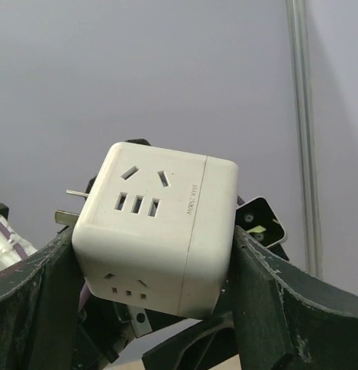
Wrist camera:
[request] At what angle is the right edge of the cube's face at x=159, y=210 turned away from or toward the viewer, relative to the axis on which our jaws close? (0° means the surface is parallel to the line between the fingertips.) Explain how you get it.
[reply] Normal (right, down, forward): x=0.04, y=-0.64, z=-0.77
Line between the fingertips: x=1.00, y=0.01, z=0.05
Result: 0°
